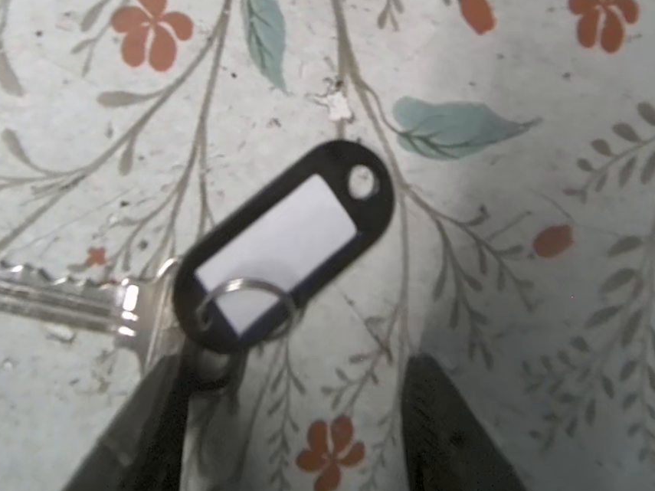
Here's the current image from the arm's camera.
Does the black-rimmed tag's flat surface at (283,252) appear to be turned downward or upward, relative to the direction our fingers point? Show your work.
Normal (right, down, forward): [0.22, 0.24, -0.95]
Fingers: [-0.06, -0.67, 0.74]
Result: upward
